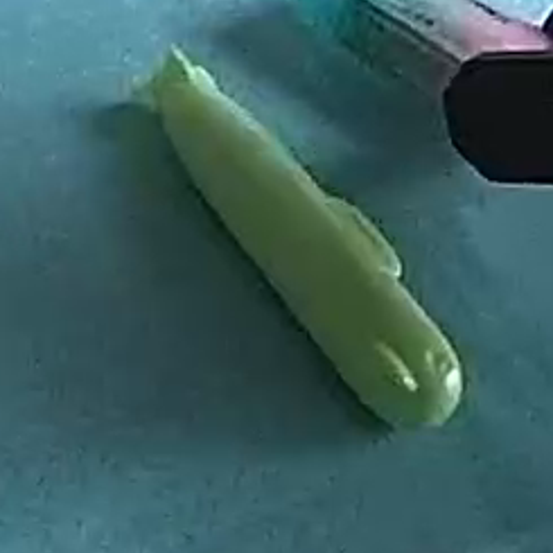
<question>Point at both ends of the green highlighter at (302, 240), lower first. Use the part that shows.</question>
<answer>(444, 420) and (155, 64)</answer>
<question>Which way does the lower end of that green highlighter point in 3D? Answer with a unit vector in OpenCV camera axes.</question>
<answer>x=0.55, y=0.69, z=-0.47</answer>
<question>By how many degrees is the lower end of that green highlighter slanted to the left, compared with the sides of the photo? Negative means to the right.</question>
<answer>-39</answer>
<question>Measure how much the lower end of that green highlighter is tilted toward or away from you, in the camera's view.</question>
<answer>toward me by 29°</answer>
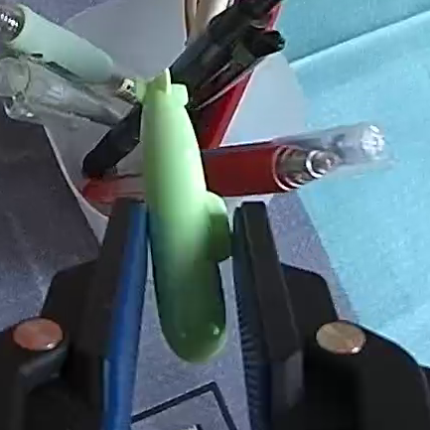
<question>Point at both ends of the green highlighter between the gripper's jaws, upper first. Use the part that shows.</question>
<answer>(156, 72) and (207, 361)</answer>
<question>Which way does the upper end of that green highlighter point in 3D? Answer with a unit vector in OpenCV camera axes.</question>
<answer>x=-0.18, y=-0.89, z=0.41</answer>
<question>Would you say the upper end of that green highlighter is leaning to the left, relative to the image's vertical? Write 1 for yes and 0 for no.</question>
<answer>1</answer>
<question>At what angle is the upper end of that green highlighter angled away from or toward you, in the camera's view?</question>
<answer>away from me by 26°</answer>
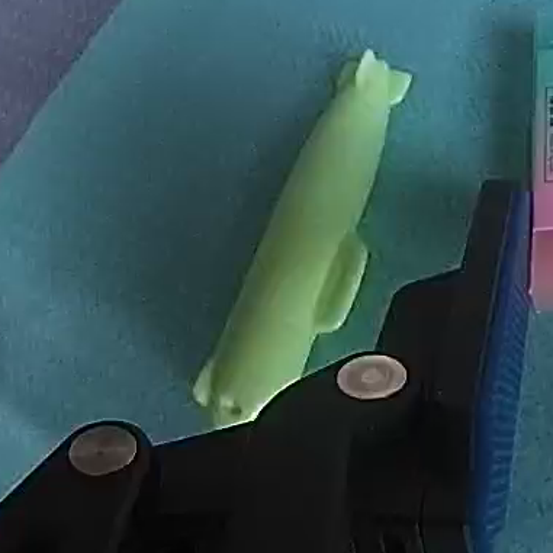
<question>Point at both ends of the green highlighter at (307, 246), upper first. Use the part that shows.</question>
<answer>(386, 59) and (234, 434)</answer>
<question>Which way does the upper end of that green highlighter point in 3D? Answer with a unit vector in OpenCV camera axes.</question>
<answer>x=0.38, y=-0.89, z=0.23</answer>
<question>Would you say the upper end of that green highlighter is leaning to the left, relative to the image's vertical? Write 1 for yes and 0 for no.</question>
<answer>0</answer>
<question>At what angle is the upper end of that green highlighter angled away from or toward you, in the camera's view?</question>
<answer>away from me by 17°</answer>
